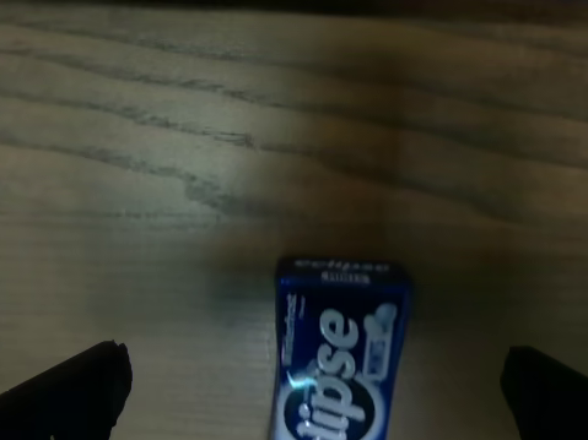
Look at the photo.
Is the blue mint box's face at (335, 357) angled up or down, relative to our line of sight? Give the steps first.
Normal (right, down, forward): x=-0.06, y=0.13, z=-0.99
Result: Down.

